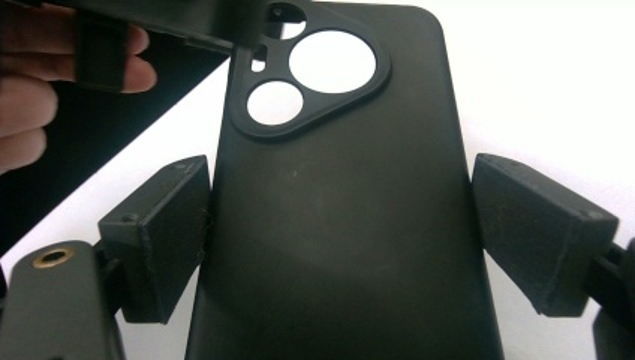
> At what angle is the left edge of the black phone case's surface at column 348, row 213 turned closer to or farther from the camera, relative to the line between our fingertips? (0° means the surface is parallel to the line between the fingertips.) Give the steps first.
Normal (right, down, forward): x=0.01, y=-0.35, z=-0.94
Line between the fingertips: x=1.00, y=0.01, z=0.01
Result: 0°
